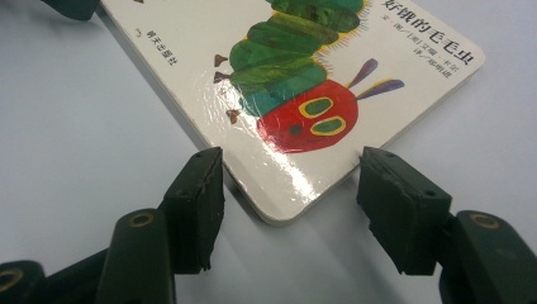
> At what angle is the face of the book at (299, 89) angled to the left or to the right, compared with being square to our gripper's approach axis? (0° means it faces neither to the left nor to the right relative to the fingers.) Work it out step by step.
Normal (right, down, forward): (-0.01, -0.40, -0.92)
Fingers: (-0.01, -0.31, 0.95)
Result: 1 degree to the left
